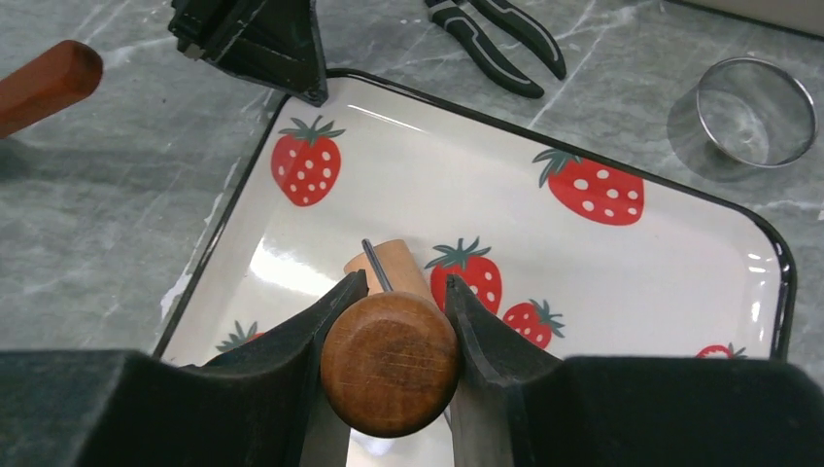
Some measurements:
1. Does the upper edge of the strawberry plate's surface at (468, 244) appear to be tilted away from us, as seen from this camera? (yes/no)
yes
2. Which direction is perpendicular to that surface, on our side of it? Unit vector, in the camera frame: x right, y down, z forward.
(0.03, -0.23, -0.97)
